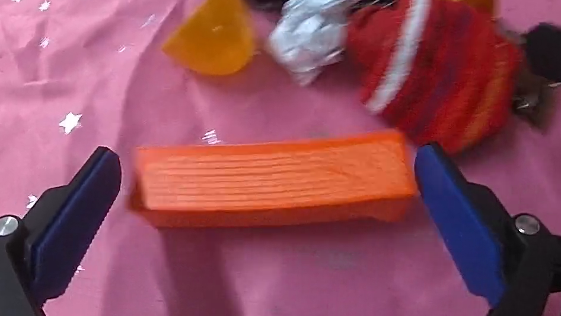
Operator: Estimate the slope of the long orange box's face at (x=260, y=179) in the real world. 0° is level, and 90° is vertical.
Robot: 9 degrees
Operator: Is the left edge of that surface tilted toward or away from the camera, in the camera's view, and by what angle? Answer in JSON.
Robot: {"direction": "away", "degrees": 6}
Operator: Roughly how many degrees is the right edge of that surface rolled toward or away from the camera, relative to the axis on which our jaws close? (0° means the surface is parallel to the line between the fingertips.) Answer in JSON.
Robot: {"direction": "toward", "degrees": 6}
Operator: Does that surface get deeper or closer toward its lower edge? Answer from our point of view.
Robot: closer
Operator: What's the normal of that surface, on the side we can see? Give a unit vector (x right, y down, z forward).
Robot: [-0.05, -0.29, -0.96]
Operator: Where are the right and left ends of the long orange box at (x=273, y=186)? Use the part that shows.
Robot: (x=416, y=174) and (x=130, y=184)
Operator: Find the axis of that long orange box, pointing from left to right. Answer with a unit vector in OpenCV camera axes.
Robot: [1.00, -0.04, -0.02]
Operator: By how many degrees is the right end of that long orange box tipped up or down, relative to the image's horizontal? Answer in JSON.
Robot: {"direction": "up", "degrees": 2}
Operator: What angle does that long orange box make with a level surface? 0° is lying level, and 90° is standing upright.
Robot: 6 degrees
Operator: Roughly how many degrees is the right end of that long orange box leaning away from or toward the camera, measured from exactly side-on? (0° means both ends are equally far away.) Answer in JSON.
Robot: {"direction": "toward", "degrees": 3}
